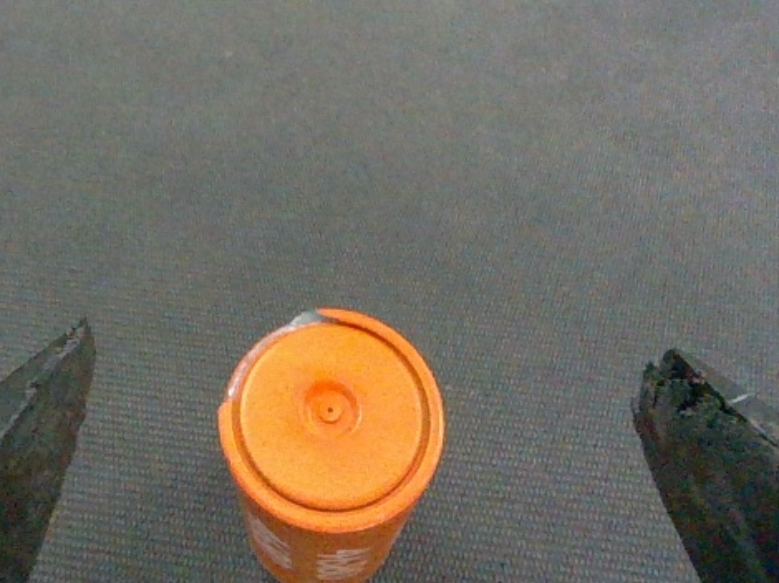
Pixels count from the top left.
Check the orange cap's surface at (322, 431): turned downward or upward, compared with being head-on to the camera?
up
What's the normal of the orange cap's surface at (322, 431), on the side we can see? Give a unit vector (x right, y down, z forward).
[0.12, -0.52, -0.85]
